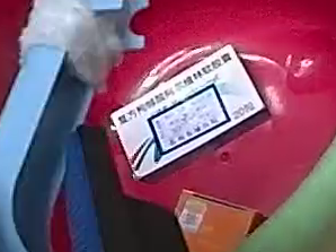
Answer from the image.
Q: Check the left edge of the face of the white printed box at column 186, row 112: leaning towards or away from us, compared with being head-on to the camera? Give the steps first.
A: Normal (right, down, forward): x=-0.31, y=-0.23, z=-0.92
Result: Away
